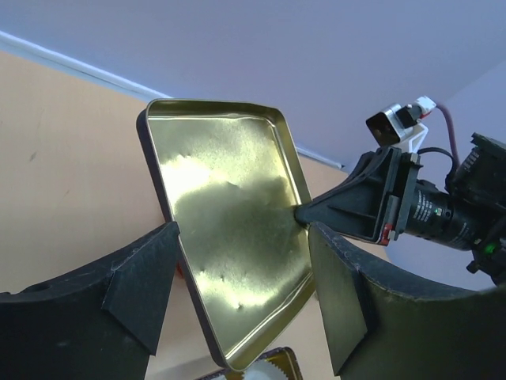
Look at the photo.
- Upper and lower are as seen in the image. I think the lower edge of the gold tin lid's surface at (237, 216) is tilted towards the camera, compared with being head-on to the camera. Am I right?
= yes
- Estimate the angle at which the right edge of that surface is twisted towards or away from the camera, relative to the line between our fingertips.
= away by 52 degrees
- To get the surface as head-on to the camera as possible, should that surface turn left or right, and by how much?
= turn it left by 51 degrees
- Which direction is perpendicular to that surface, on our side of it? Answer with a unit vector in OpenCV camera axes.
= x=0.78, y=-0.28, z=-0.55
